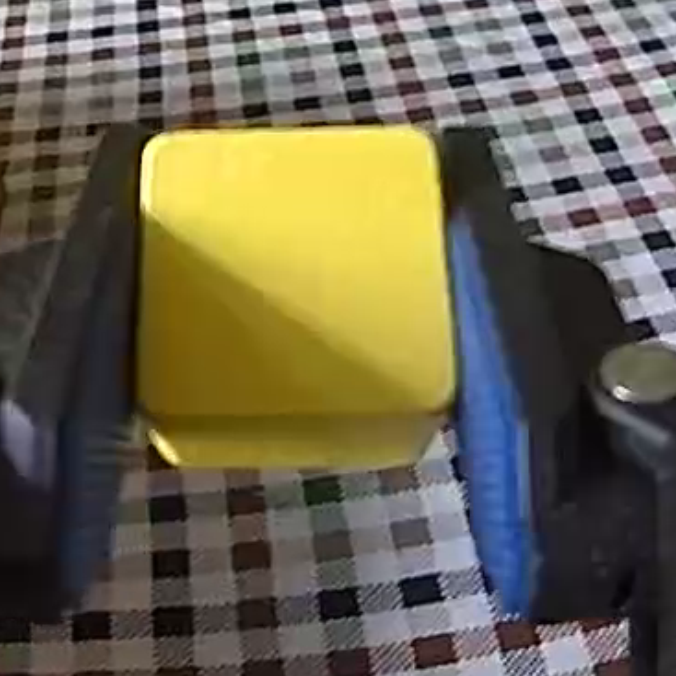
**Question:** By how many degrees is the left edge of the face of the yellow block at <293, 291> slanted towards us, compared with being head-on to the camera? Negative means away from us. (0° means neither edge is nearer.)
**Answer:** -4

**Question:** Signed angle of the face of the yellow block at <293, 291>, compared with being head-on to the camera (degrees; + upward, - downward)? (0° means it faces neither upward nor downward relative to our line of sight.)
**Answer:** 15

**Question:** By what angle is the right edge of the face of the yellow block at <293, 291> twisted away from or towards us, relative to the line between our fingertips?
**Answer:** 5° towards

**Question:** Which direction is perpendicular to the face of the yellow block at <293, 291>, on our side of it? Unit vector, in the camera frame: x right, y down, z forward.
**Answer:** [-0.03, -0.21, -0.98]

